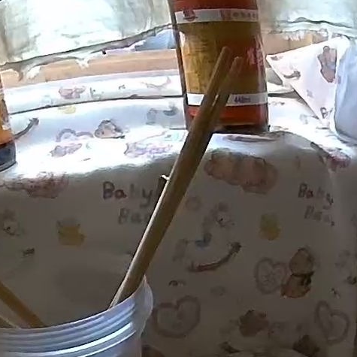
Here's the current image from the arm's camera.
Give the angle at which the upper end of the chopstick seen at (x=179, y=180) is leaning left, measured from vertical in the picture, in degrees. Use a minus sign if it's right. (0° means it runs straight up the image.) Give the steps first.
Ends: upper (x=236, y=51); lower (x=118, y=310)
Result: -25
